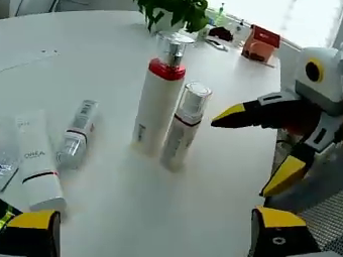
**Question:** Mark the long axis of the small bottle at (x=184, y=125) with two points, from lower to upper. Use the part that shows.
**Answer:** (x=167, y=168) and (x=200, y=82)

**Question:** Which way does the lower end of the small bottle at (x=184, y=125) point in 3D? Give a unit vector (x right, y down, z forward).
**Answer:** [-0.29, 0.80, 0.53]

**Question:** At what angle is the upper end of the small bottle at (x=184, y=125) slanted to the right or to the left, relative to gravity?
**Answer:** 0 degrees.

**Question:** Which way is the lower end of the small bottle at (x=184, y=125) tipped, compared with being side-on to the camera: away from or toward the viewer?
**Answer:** Away from the viewer.

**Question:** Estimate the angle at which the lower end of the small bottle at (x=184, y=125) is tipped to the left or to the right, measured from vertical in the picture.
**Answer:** To the left by 21 degrees.

